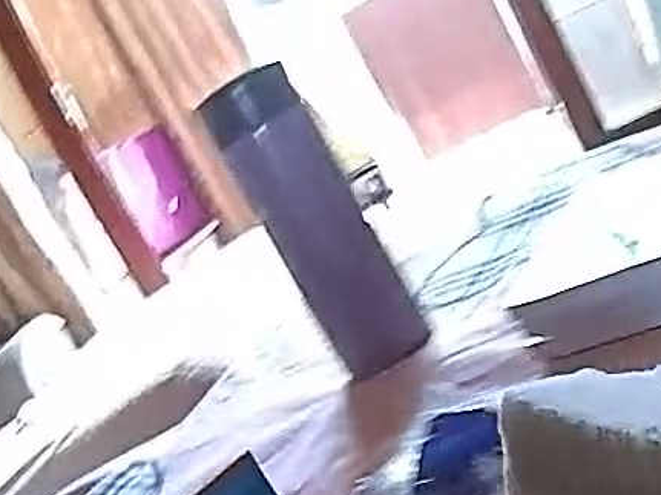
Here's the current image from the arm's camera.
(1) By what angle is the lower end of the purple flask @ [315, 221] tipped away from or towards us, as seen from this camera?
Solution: 4° away
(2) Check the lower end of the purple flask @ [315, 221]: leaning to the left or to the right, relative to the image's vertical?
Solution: right
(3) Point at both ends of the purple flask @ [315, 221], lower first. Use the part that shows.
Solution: [394, 364] and [240, 76]
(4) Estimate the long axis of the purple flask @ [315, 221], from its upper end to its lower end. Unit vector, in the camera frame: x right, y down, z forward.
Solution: (0.49, 0.86, 0.10)
